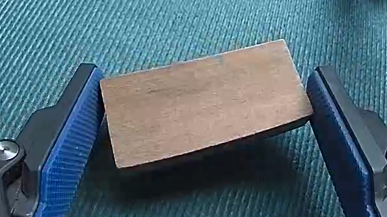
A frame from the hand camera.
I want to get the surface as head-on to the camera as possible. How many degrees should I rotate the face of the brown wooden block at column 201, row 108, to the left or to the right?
turn it left by 5°
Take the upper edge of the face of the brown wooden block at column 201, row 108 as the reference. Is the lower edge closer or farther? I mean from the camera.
closer
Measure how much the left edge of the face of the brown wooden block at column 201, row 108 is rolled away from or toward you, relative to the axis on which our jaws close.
toward by 4°
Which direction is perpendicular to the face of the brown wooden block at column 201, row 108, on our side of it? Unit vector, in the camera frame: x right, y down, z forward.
[0.06, -0.33, -0.94]
